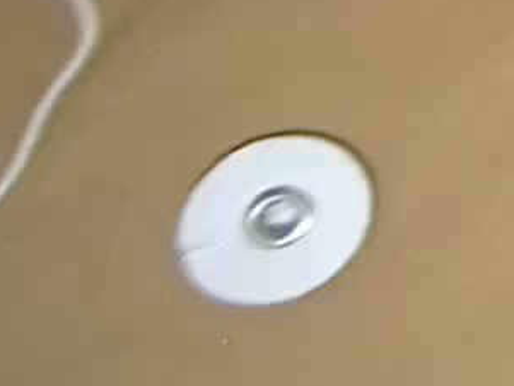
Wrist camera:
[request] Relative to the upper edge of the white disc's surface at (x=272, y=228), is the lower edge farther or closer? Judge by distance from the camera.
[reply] Farther
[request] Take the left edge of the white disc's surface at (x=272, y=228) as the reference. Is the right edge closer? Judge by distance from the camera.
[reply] Yes
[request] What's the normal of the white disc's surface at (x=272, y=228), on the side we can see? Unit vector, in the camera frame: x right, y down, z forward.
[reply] x=-0.39, y=0.21, z=-0.90
